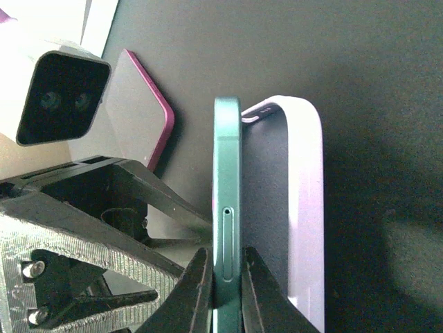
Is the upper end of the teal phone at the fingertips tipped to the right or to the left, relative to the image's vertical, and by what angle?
1° right
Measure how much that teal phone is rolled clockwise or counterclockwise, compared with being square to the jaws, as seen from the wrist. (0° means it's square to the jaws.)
2° CW
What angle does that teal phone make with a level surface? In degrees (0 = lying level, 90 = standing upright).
1°
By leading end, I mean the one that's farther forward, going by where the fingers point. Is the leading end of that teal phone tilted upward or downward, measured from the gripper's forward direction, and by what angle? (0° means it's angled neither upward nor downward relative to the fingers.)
59° up
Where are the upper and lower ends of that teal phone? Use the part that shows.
(x=229, y=97) and (x=225, y=332)
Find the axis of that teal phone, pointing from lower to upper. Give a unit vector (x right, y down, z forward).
[0.02, -1.00, 0.10]
